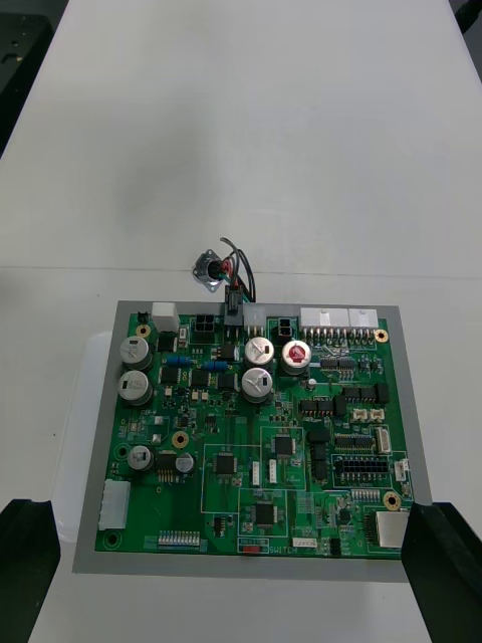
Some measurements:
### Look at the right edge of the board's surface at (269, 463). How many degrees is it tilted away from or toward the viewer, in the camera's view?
away by 4°

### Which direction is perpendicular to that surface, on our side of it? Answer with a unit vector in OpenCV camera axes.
(0.00, -0.43, -0.90)

